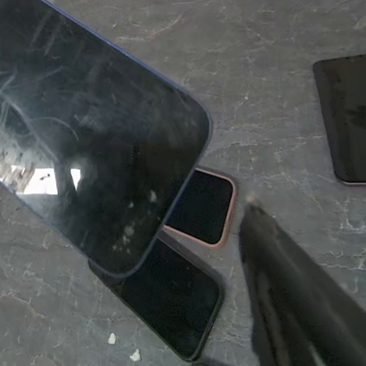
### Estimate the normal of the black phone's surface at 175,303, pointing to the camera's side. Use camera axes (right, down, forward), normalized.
(-0.32, -0.39, -0.86)

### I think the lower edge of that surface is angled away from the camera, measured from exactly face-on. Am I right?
no

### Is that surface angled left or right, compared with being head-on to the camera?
left

